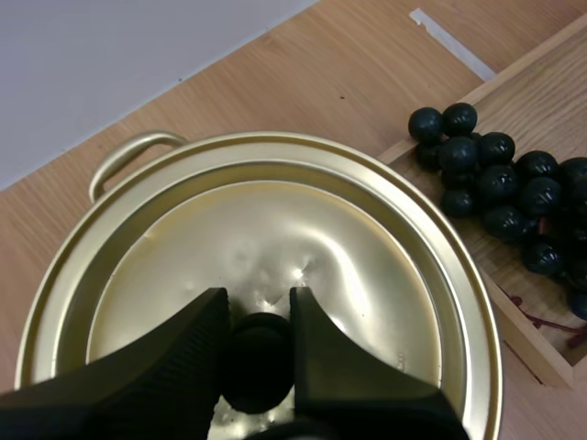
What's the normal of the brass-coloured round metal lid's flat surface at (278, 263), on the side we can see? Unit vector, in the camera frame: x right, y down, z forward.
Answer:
[-0.02, -0.18, -0.98]
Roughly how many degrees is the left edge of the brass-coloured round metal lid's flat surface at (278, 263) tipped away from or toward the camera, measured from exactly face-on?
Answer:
4° away.
